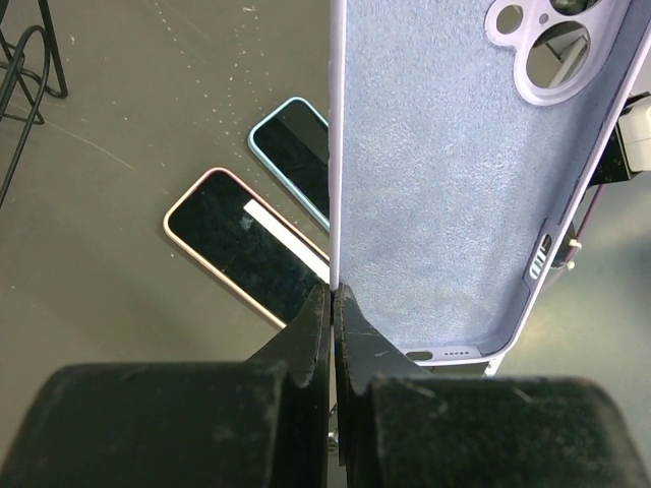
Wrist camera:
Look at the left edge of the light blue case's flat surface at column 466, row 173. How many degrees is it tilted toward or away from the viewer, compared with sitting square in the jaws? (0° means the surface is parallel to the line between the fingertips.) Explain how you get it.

Normal (right, down, forward): x=0.03, y=0.61, z=-0.79
Line between the fingertips: x=1.00, y=0.00, z=-0.03
Result: 3 degrees toward

